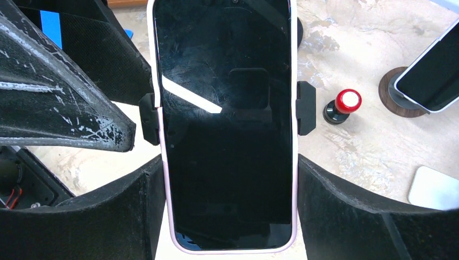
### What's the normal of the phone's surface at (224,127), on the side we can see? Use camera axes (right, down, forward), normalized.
[-0.05, 0.15, -0.99]

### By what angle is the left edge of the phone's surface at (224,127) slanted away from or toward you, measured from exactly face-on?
Away by 4 degrees.

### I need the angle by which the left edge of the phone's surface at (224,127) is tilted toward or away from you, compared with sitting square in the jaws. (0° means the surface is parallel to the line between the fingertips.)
Away by 2 degrees.

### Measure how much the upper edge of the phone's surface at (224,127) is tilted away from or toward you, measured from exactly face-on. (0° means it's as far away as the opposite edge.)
Toward by 8 degrees.

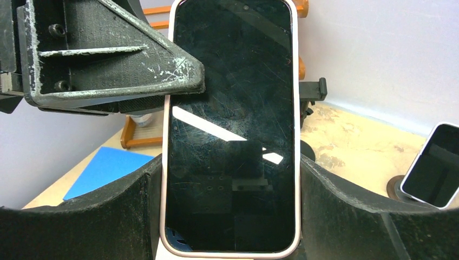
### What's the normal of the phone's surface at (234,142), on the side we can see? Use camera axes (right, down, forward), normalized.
[-0.04, -0.14, -0.99]

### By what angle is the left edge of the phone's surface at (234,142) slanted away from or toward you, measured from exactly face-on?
Away by 1 degree.

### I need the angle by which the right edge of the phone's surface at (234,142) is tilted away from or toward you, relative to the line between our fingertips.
Toward by 1 degree.

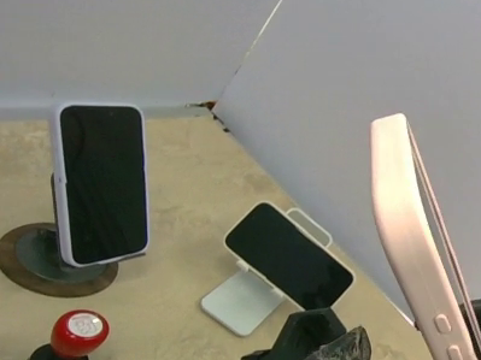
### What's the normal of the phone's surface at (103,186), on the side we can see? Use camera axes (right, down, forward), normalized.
[0.68, 0.20, -0.71]

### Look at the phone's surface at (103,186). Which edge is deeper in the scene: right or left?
Right.

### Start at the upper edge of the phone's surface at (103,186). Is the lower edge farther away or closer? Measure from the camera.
Farther away.

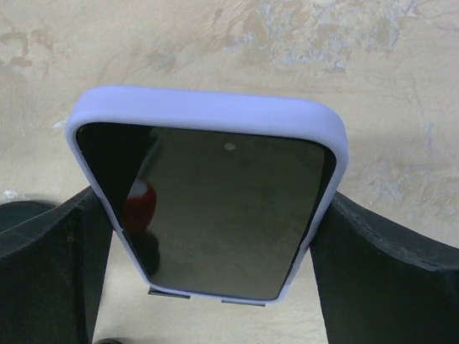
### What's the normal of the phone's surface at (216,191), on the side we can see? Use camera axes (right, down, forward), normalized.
[-0.08, 0.82, -0.56]

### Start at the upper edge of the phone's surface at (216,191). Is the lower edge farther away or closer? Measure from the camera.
Farther away.

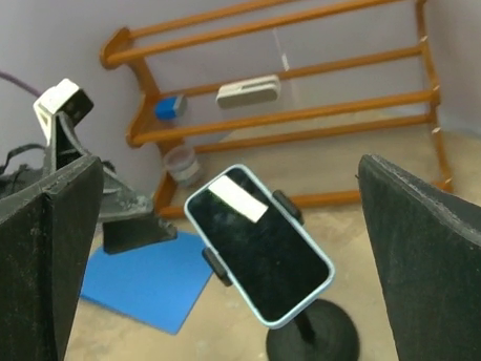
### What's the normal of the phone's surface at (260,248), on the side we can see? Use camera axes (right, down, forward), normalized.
[-0.26, -0.48, -0.84]

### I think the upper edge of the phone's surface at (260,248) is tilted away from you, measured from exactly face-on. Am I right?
Yes.

